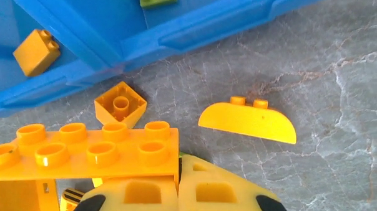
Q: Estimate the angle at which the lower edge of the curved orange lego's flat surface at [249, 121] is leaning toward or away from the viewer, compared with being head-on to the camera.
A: away by 7°
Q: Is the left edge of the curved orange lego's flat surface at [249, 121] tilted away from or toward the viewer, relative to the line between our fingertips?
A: away
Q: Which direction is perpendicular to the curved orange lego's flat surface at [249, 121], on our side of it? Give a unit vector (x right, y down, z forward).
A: x=-0.30, y=0.07, z=-0.95
